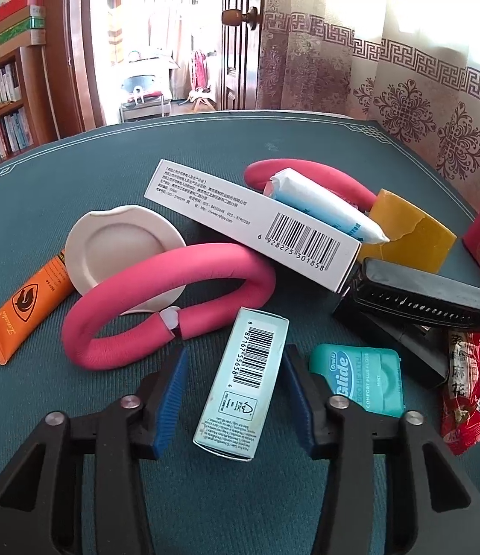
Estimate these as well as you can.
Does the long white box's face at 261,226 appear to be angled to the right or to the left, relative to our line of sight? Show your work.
Normal (right, down, forward): [-0.30, -0.05, -0.95]
Result: left
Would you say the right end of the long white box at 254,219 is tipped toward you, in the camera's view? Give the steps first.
Ends: right 352,270; left 151,176
Axis, left to right (right, down, forward): [0.84, 0.47, -0.28]
Result: yes
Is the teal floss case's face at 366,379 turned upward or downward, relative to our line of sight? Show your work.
Normal (right, down, forward): [0.09, -0.61, -0.79]
Result: up
